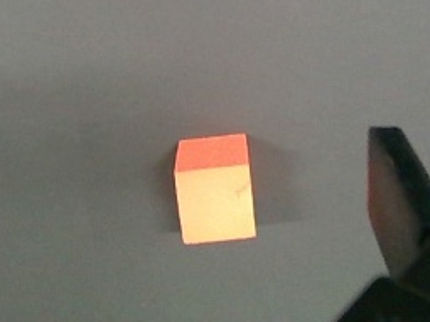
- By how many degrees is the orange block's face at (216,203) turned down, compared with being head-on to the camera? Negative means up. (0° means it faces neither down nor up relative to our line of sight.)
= 29
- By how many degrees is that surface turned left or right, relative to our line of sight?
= 1 deg right.
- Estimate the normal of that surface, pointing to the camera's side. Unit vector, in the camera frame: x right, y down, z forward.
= (0.01, 0.44, -0.90)
